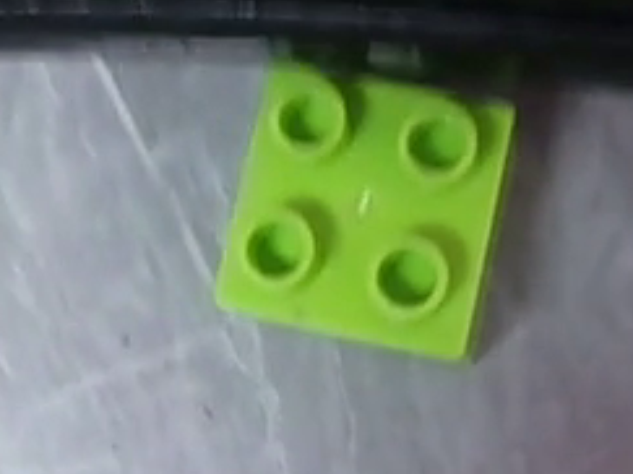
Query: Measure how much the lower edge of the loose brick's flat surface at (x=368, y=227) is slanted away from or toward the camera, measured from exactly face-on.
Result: Toward by 9 degrees
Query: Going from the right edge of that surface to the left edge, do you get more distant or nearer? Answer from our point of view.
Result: More distant
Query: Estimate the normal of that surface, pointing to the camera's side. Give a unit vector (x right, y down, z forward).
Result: (-0.20, -0.15, -0.97)
